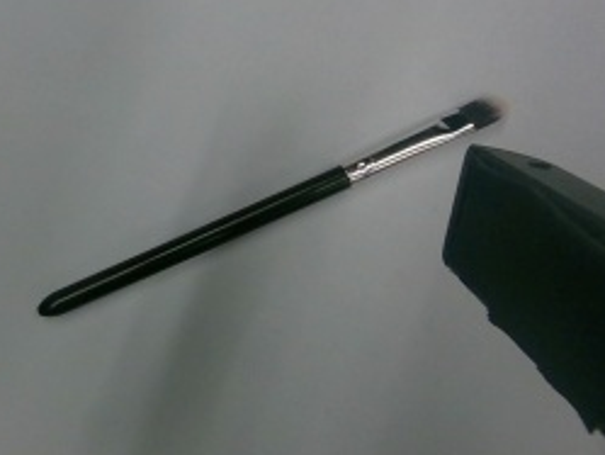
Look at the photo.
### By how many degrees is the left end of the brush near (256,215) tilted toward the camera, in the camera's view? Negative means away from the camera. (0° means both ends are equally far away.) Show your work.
Ends: left (38,311); right (498,108)
Axis, right to left (right, down, forward): (-0.90, 0.41, -0.14)
Result: 5

